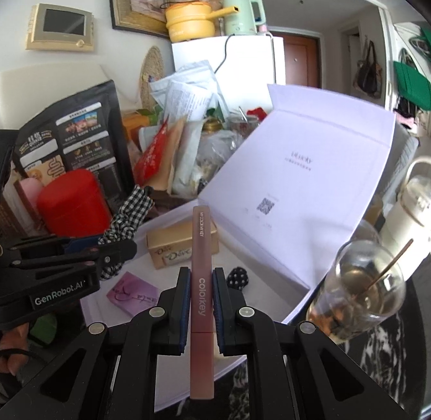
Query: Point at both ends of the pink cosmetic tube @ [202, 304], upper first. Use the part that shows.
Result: [200, 205] and [203, 400]
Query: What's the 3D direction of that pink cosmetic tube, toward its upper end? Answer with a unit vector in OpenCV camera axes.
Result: x=-0.06, y=-0.69, z=0.72
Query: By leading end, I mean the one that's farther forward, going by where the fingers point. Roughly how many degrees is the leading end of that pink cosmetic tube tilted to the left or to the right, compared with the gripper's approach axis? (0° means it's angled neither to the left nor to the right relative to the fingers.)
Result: left by 1 degree
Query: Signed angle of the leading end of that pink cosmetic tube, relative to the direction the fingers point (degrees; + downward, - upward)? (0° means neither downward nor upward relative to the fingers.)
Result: -32
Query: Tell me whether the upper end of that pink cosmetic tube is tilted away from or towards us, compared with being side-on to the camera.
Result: away
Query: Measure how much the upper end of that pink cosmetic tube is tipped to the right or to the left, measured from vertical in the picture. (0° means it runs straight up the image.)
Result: left by 1 degree
